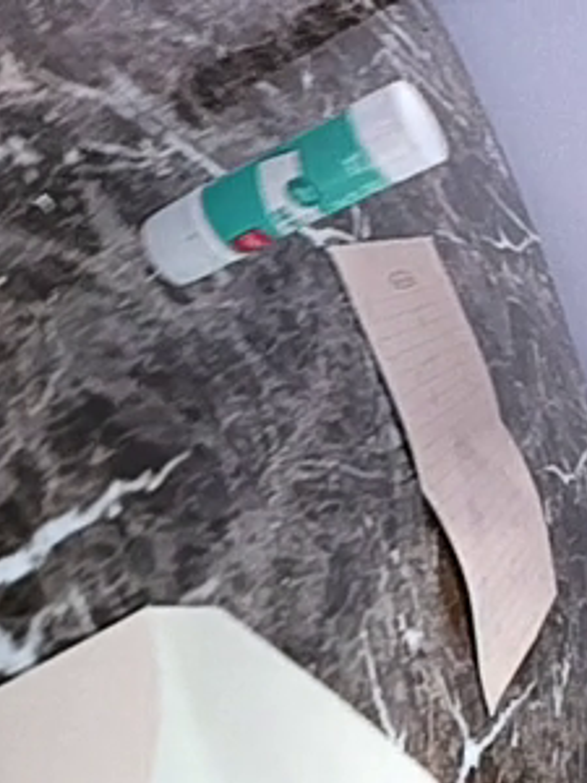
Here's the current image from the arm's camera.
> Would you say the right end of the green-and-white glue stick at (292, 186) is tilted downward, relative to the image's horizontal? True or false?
False
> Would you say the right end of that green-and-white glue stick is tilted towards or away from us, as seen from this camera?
Towards
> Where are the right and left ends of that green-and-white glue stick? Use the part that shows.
(436, 117) and (151, 261)
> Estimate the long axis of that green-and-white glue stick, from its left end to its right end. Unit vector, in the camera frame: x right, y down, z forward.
[0.83, -0.31, -0.47]
